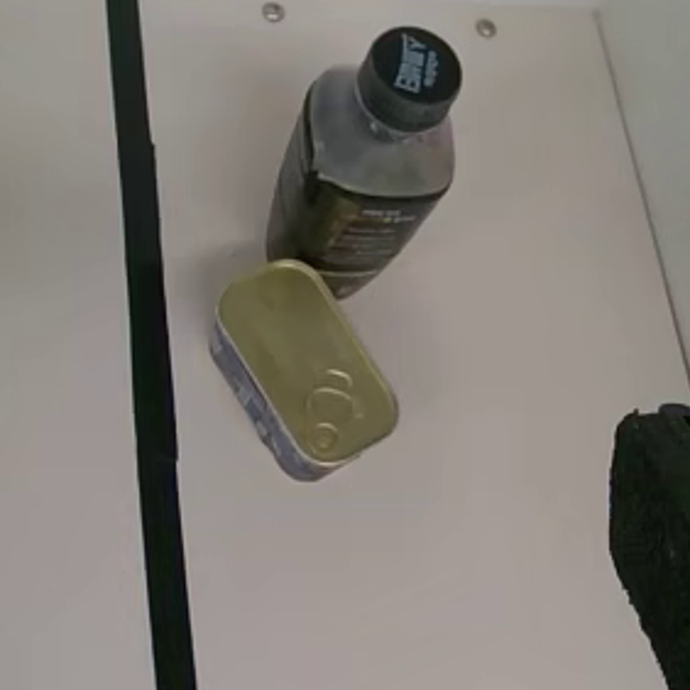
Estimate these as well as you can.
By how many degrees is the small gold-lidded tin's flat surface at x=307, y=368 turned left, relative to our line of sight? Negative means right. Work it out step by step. Normal (right, down, forward): [0.22, -0.33, -0.92]
Result: -11
